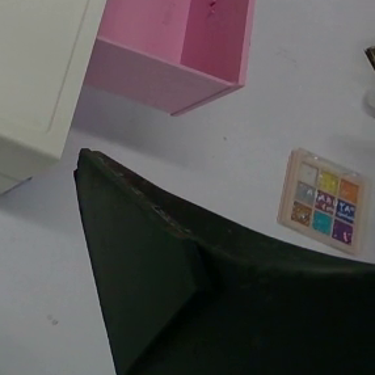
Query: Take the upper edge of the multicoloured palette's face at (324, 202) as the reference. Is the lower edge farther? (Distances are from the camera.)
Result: no
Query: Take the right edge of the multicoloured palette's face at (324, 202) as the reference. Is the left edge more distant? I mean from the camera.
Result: no
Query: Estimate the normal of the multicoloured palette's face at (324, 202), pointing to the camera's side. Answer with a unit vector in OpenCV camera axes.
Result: x=0.50, y=-0.16, z=-0.85
